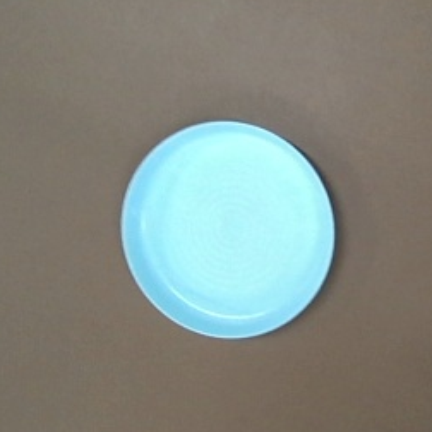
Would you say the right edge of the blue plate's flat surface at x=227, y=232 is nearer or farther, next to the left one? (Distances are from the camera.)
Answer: Nearer
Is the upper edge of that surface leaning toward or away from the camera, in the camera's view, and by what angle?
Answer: Toward by 6°
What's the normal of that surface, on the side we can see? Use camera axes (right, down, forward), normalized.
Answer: (-0.32, 0.08, -0.94)
